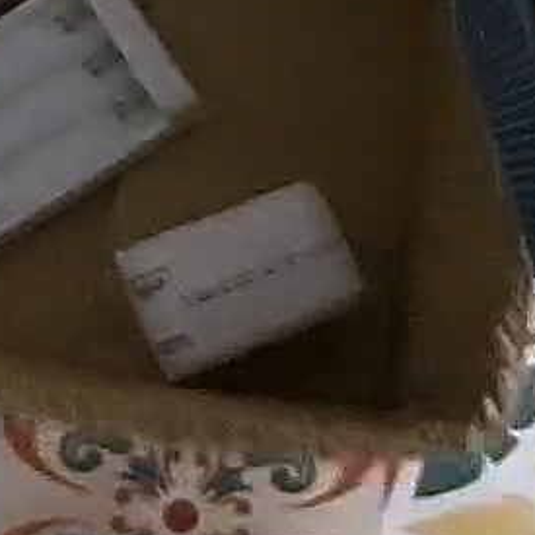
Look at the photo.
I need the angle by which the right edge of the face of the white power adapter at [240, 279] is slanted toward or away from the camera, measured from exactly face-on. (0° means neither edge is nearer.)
away by 1 deg
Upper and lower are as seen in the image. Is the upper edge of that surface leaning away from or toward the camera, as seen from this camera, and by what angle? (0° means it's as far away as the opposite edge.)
away by 5 deg
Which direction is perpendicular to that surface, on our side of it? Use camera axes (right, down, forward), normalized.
[0.04, -0.10, -0.99]
